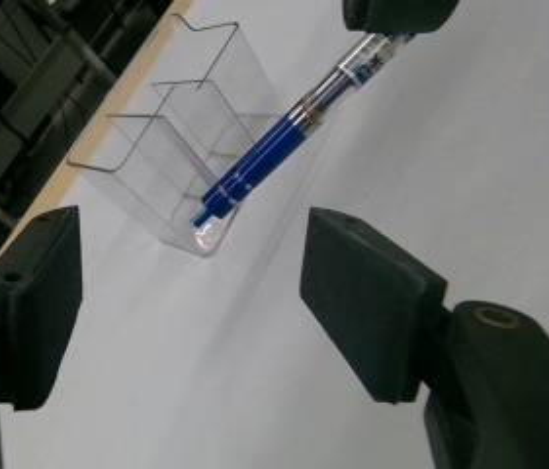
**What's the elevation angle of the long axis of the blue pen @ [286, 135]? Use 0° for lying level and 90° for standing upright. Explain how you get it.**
Ends: left [194, 226]; right [399, 24]
Axis, right to left (right, down, forward): (-0.73, 0.67, 0.13)
Up: (-0.38, -0.50, -0.78)
Result: 9°

